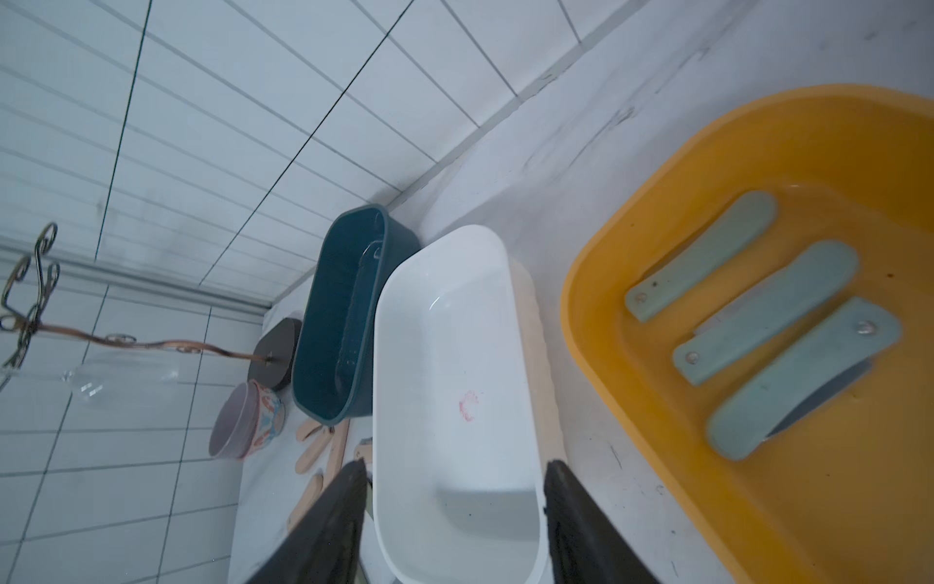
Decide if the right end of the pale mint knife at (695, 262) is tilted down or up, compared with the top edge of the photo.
Up
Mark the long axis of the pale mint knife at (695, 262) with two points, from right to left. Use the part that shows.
(775, 198) and (631, 313)
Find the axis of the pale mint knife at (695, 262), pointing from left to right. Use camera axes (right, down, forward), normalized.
x=0.67, y=-0.66, z=-0.34
